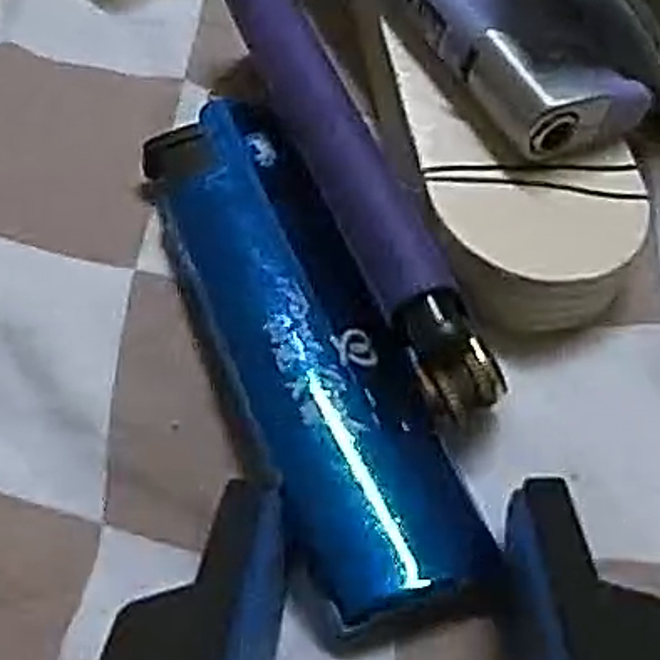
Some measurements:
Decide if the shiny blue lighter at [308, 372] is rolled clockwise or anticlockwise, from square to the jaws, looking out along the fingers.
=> Anticlockwise.
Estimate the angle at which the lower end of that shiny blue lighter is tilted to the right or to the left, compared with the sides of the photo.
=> Right by 24°.
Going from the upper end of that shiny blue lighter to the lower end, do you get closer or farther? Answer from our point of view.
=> Closer.
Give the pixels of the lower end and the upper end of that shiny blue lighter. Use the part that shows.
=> [430, 634] and [192, 106]
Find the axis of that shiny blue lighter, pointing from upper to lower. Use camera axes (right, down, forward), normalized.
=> x=0.38, y=0.80, z=-0.46
